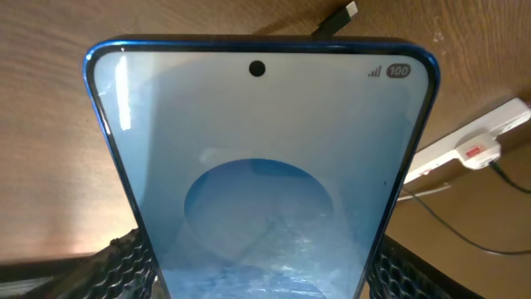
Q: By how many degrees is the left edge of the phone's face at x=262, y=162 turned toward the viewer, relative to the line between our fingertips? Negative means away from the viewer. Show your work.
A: Normal (right, down, forward): x=-0.04, y=0.53, z=-0.85
Line between the fingertips: x=1.00, y=0.01, z=0.00
Result: -2
